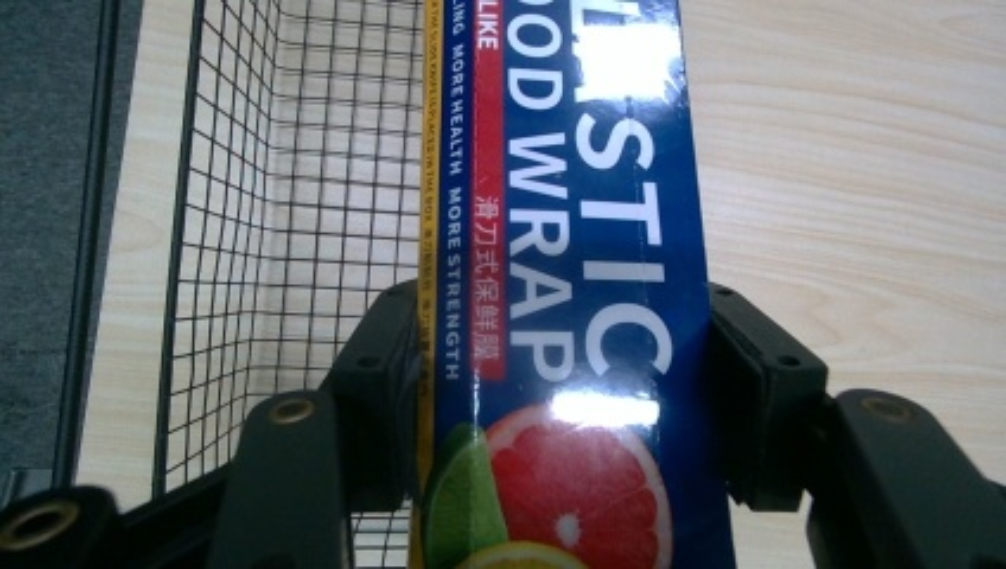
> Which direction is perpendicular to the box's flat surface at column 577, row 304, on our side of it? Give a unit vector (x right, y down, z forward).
[0.13, -0.26, -0.96]
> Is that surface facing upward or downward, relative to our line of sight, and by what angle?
Up by 13 degrees
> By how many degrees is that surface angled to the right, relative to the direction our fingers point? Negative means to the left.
9
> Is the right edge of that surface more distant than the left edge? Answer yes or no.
Yes
